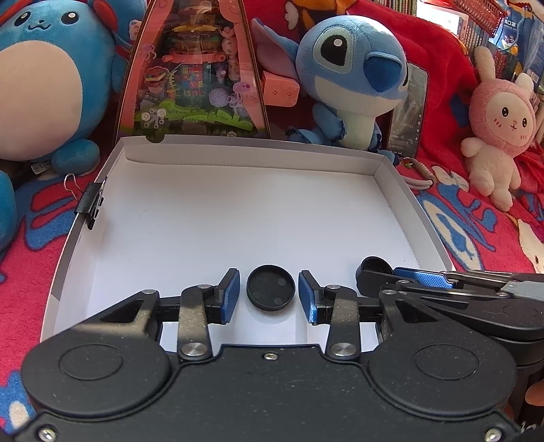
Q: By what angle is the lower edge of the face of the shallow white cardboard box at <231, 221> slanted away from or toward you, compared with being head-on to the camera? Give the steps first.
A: Normal (right, down, forward): (0.20, -0.64, -0.74)
Result: 40° toward me
